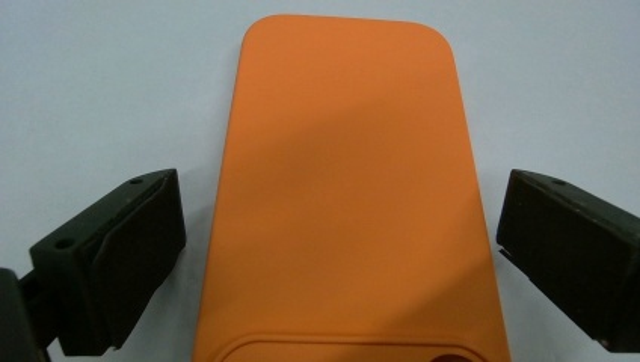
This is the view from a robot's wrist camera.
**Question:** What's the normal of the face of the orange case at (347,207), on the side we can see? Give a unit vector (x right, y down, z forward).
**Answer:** [0.06, -0.39, -0.92]

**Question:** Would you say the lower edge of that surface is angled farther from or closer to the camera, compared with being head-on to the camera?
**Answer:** closer

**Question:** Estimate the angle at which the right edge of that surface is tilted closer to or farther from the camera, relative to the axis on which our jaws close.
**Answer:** 4° farther

